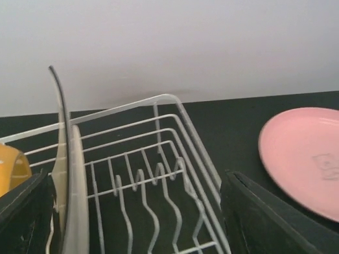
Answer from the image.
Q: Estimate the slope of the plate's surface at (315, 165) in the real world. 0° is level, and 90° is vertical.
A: 3 degrees
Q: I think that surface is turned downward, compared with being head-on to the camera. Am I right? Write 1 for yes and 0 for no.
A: 0
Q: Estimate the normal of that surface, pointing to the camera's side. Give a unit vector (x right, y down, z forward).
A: x=0.00, y=-0.63, z=-0.78
